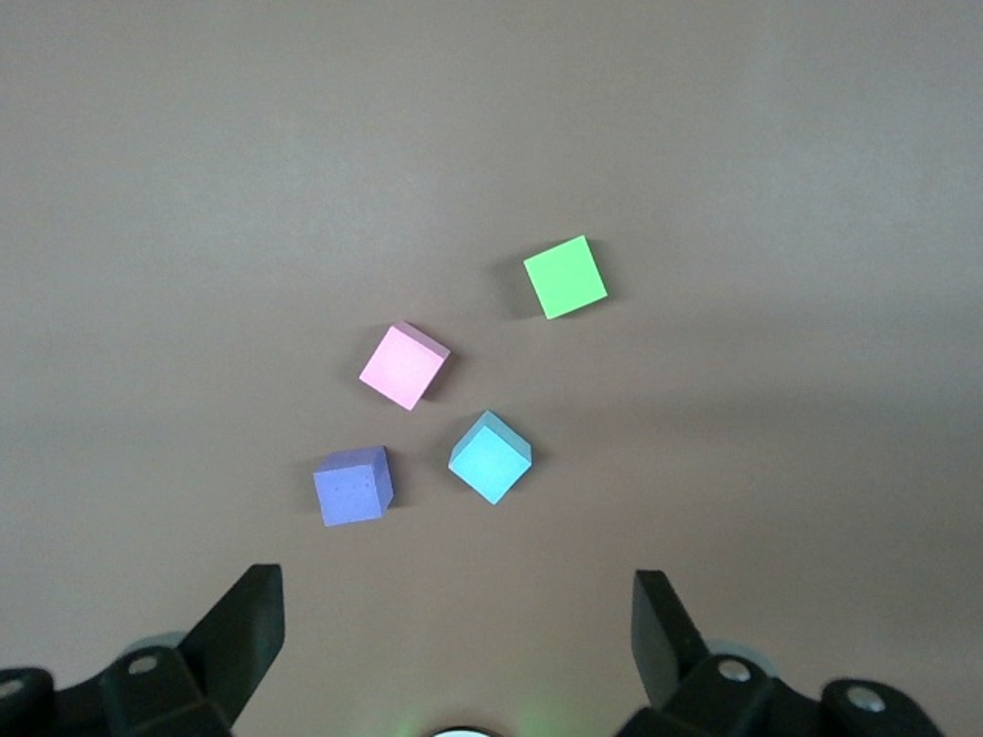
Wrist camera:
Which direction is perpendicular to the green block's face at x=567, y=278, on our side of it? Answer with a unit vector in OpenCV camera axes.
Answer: (-0.05, 0.18, -0.98)
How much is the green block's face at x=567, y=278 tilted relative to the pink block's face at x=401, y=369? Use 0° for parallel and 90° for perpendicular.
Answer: 1 deg.
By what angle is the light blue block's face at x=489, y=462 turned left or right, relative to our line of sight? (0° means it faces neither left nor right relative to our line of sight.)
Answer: Left by 3 deg.
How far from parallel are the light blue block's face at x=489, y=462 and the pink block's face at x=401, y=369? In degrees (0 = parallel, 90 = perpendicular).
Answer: 1 deg.
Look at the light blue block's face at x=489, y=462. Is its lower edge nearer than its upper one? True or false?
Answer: False.
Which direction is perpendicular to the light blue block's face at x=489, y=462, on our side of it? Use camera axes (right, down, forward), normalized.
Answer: (-0.05, 0.19, -0.98)
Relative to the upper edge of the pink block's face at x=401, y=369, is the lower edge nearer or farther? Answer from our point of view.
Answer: Farther.
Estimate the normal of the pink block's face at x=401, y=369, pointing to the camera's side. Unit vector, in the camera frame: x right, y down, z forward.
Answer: (-0.03, 0.18, -0.98)
